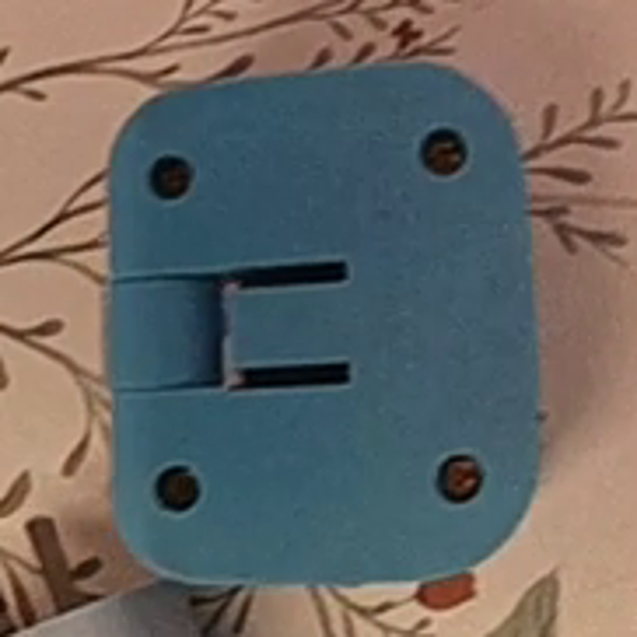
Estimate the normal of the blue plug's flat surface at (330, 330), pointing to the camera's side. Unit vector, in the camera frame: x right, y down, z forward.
[-0.10, -0.05, -0.99]
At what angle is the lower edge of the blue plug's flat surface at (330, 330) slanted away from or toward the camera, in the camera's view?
3° toward the camera.
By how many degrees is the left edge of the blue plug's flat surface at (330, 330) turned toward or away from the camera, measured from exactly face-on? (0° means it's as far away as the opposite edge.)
5° away from the camera.
